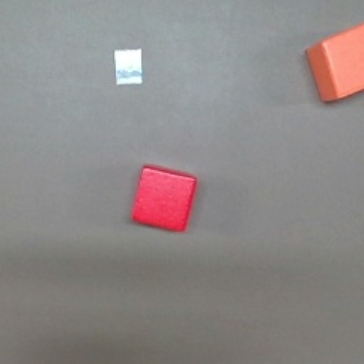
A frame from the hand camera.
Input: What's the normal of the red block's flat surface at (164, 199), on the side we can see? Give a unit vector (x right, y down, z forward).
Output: (0.05, 0.08, -1.00)
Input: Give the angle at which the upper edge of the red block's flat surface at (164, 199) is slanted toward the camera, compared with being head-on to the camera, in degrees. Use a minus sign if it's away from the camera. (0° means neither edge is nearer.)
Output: 6
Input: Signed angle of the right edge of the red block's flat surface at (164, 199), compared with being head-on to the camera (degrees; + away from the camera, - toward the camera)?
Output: 1
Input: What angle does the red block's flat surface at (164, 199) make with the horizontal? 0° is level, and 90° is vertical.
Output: 0°
